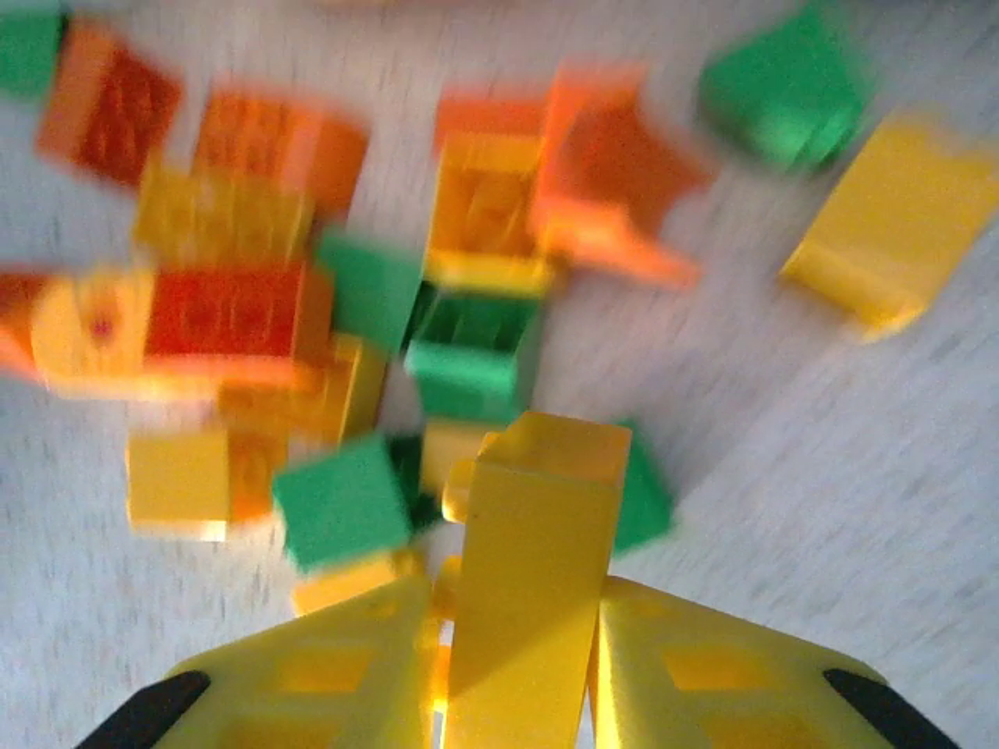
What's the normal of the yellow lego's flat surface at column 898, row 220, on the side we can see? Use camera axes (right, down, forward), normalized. (-0.26, -0.05, -0.96)
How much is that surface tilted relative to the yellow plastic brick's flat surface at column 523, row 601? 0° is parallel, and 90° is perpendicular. 12 degrees.
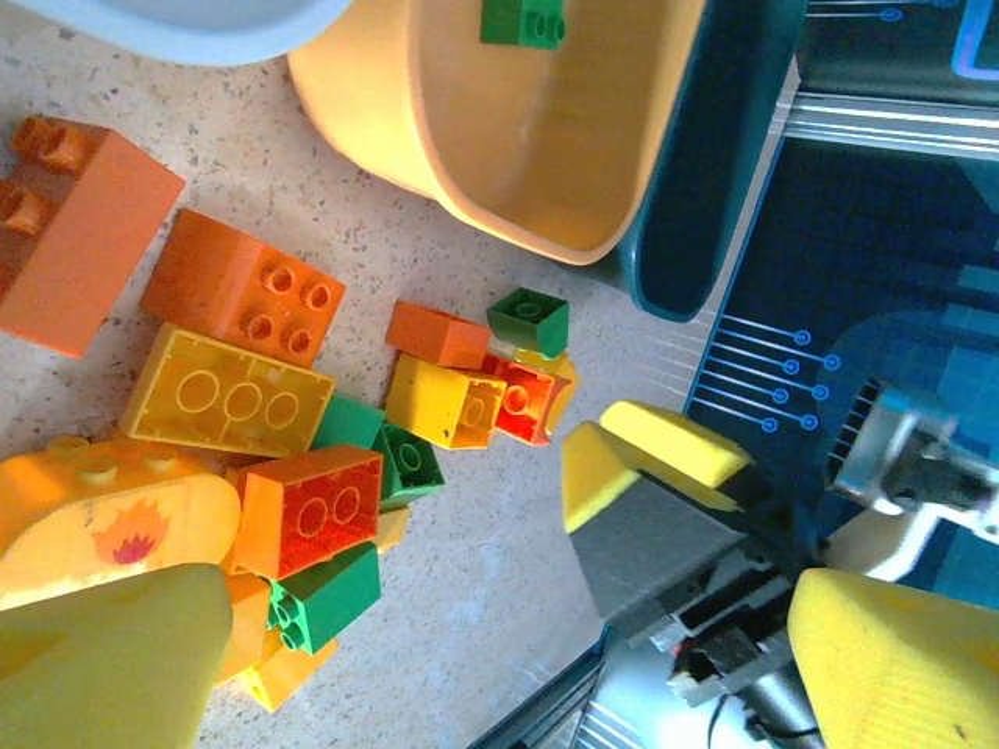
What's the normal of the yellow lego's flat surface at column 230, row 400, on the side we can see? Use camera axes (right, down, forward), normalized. (0.80, 0.31, -0.51)
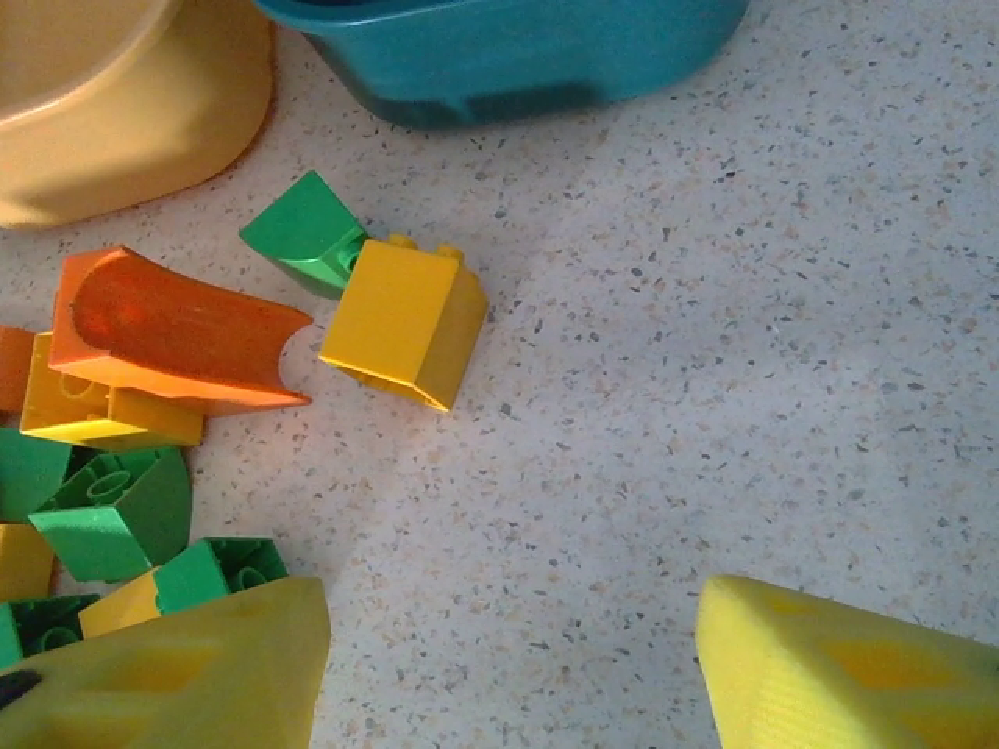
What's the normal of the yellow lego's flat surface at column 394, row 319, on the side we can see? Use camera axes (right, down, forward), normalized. (-0.22, -0.27, -0.94)
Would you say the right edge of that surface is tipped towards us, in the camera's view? Yes.
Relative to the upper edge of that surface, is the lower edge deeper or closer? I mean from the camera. Closer.
